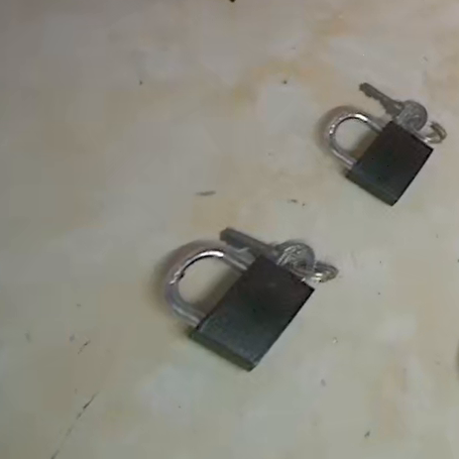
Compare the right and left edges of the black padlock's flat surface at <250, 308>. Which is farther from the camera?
Right.
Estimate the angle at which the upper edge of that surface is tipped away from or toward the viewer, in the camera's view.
Away by 15 degrees.
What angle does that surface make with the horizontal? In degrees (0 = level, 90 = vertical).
3 degrees.
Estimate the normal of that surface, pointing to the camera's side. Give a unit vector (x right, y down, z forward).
[0.22, -0.30, -0.93]
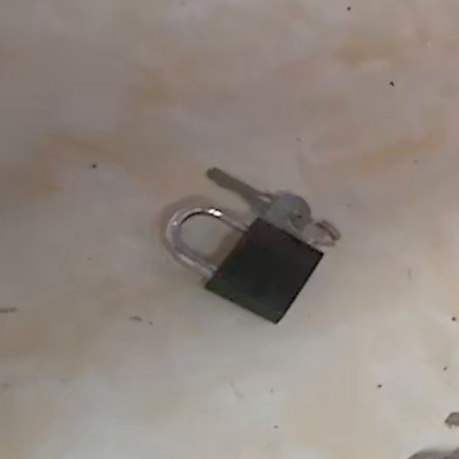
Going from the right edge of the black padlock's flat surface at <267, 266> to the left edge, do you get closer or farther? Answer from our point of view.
Closer.
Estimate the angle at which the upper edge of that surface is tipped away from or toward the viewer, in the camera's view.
Away by 24 degrees.
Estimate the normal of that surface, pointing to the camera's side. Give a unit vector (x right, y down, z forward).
[0.25, -0.43, -0.87]
